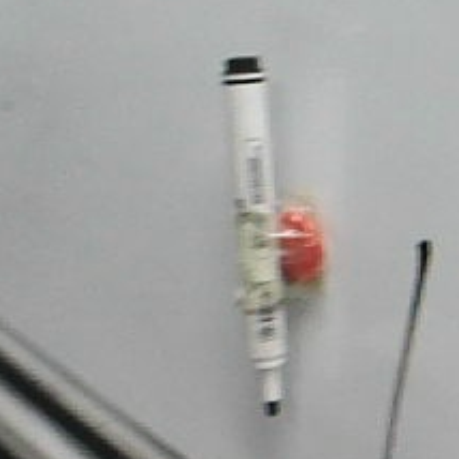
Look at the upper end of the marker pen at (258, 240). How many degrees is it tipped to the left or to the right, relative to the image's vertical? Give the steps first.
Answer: Ends: upper (245, 56); lower (271, 415)
Result: to the left by 4°
